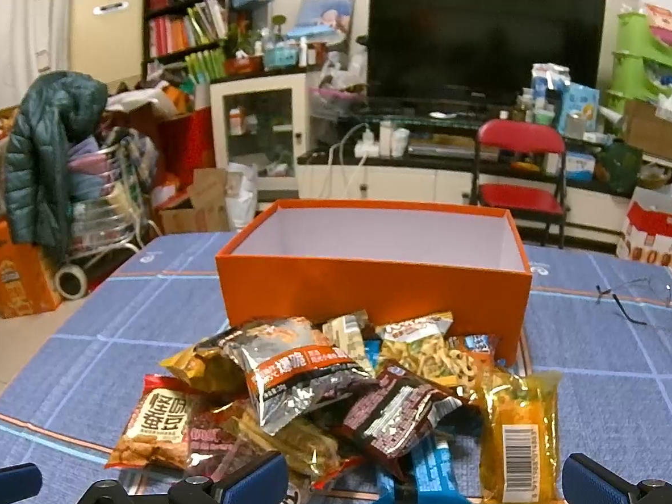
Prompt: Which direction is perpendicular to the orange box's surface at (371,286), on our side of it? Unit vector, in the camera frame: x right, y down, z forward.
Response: x=-0.24, y=0.39, z=-0.89

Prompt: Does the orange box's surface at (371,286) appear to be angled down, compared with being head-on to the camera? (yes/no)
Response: Yes

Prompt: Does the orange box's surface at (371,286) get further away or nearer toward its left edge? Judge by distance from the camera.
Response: Further away

